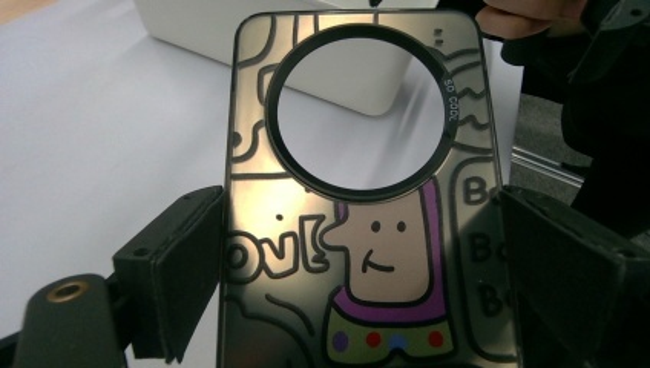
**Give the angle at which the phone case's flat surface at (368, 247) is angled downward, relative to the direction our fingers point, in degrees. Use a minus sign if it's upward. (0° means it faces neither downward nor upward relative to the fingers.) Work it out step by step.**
Normal (right, down, forward): (-0.02, -0.23, -0.97)
Fingers: (0.00, -0.30, 0.95)
Result: -31

